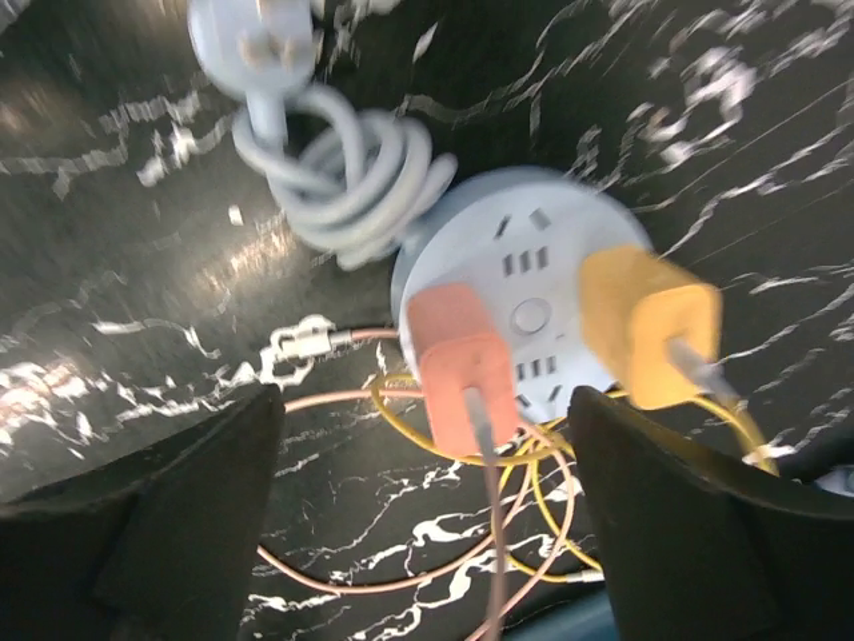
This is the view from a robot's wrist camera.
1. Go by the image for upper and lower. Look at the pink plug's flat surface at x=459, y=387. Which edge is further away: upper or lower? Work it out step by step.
Normal (right, down, forward): [0.12, 0.39, -0.92]
Result: Lower
